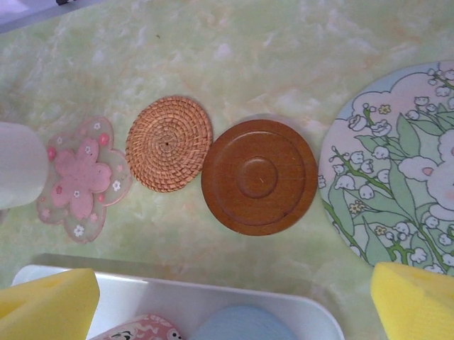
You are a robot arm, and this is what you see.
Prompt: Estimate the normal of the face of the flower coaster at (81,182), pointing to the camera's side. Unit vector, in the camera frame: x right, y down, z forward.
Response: (-0.35, -0.16, -0.92)

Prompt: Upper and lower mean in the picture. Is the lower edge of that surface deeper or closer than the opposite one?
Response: Closer

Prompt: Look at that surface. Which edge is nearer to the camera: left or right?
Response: Right

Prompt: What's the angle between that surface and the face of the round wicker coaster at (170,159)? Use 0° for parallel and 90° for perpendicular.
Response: 0 degrees

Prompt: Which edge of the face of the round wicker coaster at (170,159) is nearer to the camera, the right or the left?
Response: Right

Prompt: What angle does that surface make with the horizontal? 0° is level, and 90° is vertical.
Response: 0 degrees

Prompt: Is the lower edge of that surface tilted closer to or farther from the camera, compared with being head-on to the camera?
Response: Closer

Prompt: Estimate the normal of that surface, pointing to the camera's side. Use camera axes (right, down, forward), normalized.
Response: (-0.35, -0.17, -0.92)

